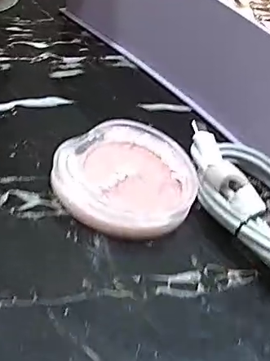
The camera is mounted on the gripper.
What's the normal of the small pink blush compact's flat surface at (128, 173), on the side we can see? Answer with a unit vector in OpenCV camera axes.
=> x=0.28, y=-0.66, z=-0.70
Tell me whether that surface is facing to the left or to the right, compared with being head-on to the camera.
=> Right
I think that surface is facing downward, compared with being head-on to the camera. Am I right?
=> No
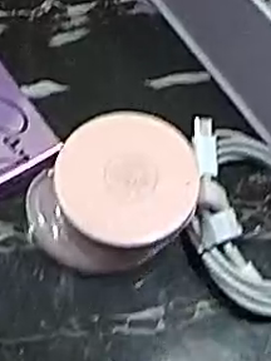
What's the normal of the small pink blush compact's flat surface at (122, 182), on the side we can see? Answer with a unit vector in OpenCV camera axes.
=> x=0.11, y=-0.37, z=-0.92
